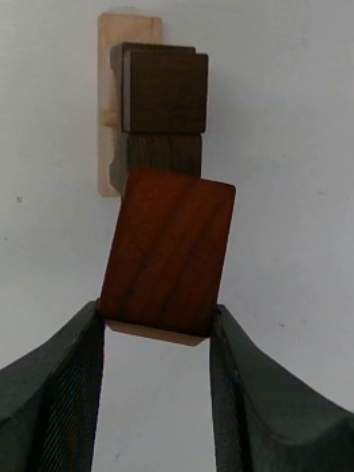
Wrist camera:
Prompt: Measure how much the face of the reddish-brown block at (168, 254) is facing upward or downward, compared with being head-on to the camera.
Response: 7 degrees up

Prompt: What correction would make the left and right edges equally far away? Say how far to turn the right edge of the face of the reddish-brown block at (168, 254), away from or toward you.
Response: turn it 4 degrees toward me

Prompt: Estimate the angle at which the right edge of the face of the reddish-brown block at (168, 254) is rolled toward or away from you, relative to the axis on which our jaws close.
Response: 5 degrees away

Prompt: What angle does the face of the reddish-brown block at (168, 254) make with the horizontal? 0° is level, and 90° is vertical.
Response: 27 degrees

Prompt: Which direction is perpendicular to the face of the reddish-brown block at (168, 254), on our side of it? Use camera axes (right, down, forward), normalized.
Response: (0.08, -0.15, -0.98)

